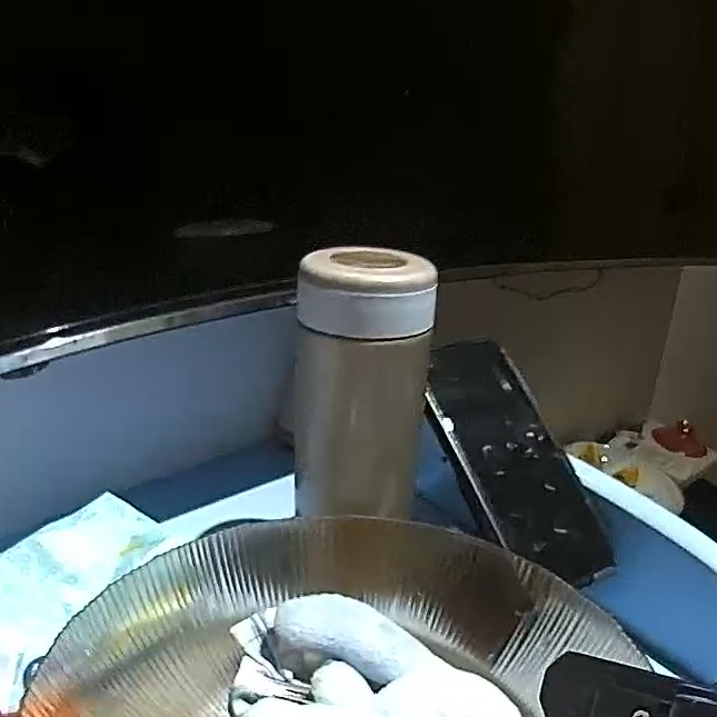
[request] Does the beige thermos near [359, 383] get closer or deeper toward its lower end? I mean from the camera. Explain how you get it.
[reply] Ends: lower [352, 521]; upper [366, 247]
Axis, upper to lower (right, down, forward): x=-0.04, y=0.91, z=0.41
Result: Deeper
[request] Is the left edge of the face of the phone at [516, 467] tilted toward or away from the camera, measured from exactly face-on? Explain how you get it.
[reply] Normal (right, down, forward): x=0.35, y=-0.60, z=-0.72
Result: Toward the camera
